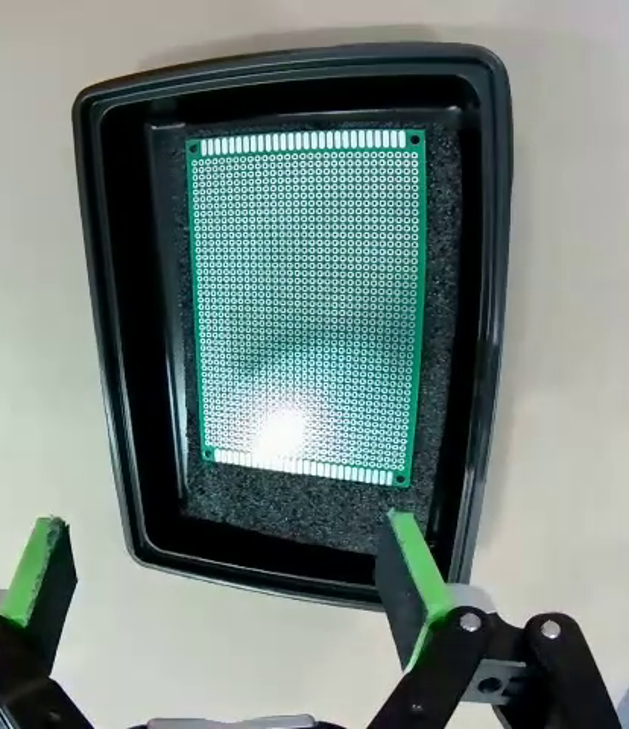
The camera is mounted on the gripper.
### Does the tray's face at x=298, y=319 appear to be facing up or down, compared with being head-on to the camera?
Down.

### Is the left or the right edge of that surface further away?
The left edge.

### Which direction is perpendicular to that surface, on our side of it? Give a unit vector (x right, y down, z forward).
x=-0.23, y=0.28, z=-0.93

